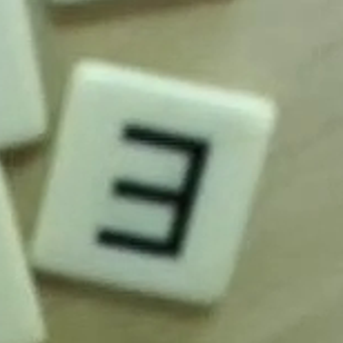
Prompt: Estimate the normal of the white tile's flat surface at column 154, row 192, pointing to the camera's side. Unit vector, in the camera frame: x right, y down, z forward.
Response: [0.11, 0.22, -0.97]

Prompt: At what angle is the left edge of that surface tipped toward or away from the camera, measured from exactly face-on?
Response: 6 degrees toward

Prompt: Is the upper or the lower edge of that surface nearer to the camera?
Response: upper

